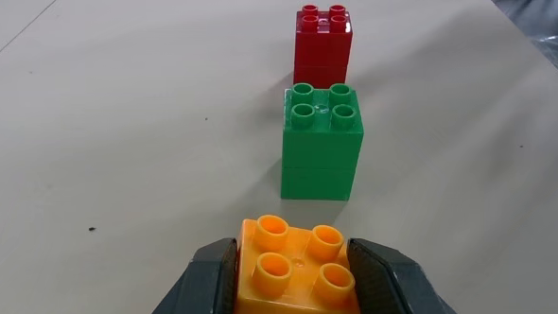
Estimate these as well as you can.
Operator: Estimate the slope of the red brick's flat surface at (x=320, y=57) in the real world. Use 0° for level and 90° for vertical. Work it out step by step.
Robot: Normal (right, down, forward): (-0.04, 0.61, -0.79)
Up: (-0.02, -0.78, -0.63)
Result: 89°
